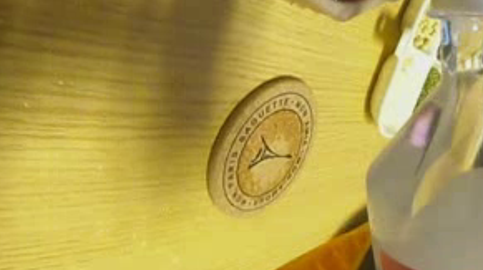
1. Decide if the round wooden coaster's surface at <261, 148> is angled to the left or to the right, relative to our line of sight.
right
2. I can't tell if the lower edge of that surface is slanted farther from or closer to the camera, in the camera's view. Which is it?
farther
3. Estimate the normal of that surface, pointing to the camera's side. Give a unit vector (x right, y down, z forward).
(0.72, 0.35, -0.60)
